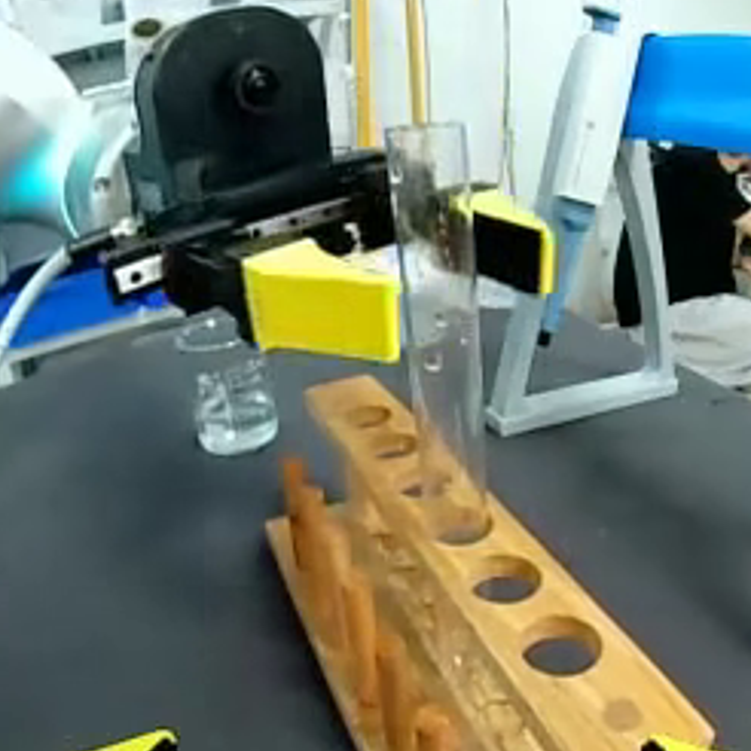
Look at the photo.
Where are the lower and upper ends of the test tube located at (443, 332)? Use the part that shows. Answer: (459, 542) and (423, 124)
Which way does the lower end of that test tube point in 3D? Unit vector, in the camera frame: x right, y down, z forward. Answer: x=0.13, y=0.91, z=0.38
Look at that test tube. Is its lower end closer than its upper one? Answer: no
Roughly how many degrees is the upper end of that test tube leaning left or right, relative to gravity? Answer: left by 2°
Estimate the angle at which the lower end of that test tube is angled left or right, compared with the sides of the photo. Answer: right by 5°
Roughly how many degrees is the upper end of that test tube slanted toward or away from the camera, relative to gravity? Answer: 0°
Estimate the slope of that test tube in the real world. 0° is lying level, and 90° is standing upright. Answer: 88°
